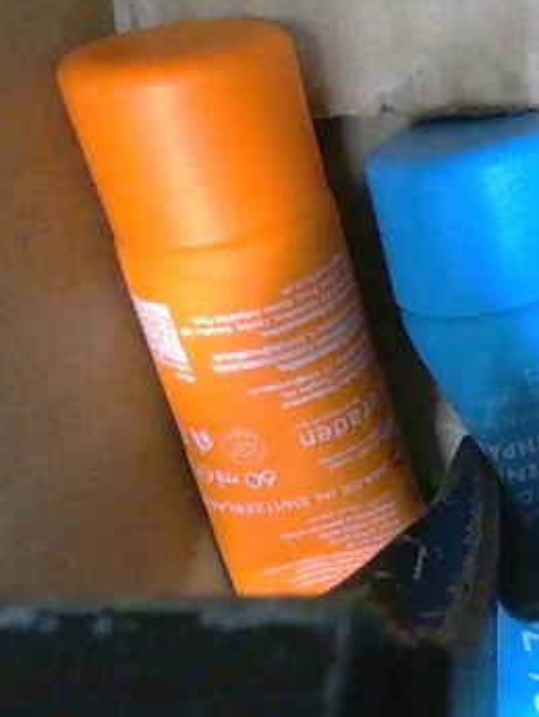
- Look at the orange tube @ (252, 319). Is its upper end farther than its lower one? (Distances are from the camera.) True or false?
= False.
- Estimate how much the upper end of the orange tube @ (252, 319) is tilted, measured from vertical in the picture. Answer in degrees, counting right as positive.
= -18
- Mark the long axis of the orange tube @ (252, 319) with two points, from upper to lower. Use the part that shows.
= (159, 26) and (338, 585)
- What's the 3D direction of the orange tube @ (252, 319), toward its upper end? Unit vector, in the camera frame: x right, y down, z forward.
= (-0.27, -0.88, -0.39)
